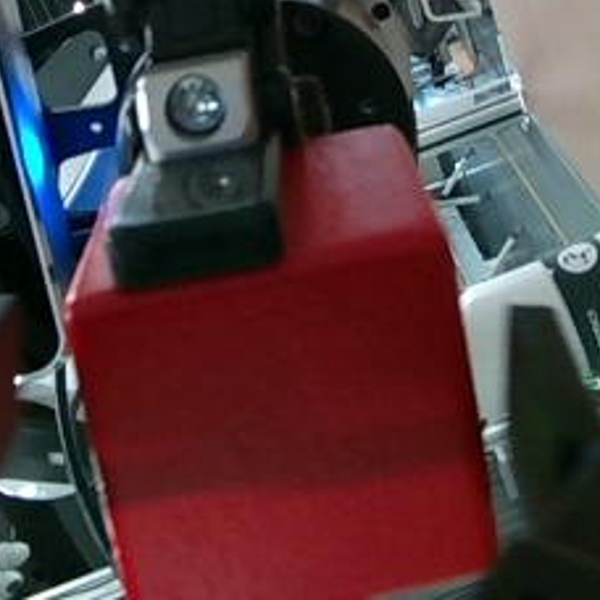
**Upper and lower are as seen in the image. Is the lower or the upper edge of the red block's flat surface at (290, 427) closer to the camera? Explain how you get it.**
Normal (right, down, forward): x=0.01, y=0.42, z=-0.91
Result: Upper.

